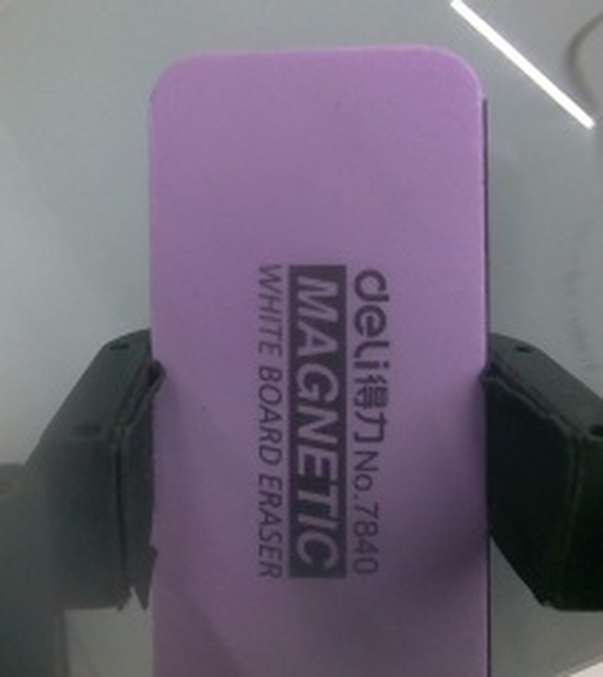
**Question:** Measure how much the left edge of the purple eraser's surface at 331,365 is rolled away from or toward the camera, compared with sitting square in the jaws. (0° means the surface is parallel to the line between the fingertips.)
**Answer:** away by 6 degrees

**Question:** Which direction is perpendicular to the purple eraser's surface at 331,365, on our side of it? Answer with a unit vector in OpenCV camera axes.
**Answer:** x=-0.03, y=-0.01, z=-1.00

